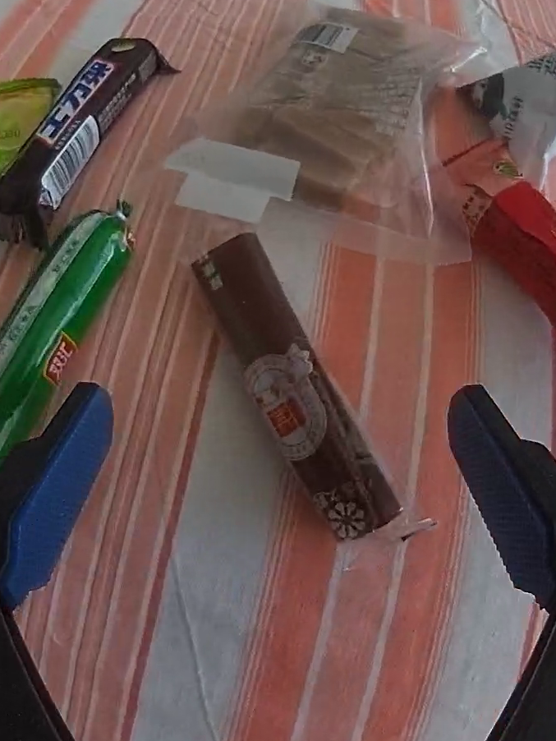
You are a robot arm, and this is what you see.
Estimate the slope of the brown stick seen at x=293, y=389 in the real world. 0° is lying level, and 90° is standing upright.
2°

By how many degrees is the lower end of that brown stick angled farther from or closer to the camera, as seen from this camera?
14° closer

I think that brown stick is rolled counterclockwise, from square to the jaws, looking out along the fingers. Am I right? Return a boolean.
True

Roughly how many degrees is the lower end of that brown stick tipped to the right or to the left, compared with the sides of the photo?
27° right

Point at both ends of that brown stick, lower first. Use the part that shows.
x=368, y=532 and x=220, y=244

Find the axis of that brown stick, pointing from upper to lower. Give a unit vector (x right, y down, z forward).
[0.43, 0.86, -0.26]

